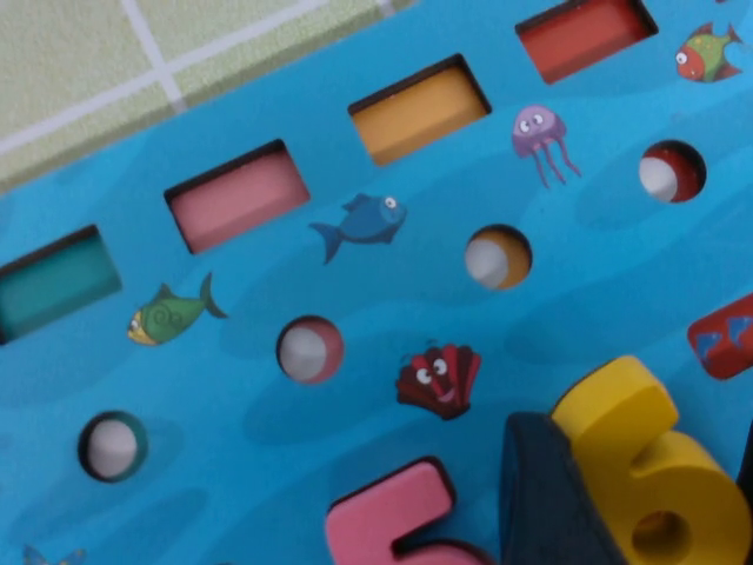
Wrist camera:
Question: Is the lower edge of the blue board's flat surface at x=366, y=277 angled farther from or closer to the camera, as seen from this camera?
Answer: Closer.

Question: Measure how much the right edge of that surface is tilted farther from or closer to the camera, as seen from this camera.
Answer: Closer by 1°.

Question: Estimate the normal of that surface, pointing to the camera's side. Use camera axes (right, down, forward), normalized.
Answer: (0.00, -0.22, -0.98)

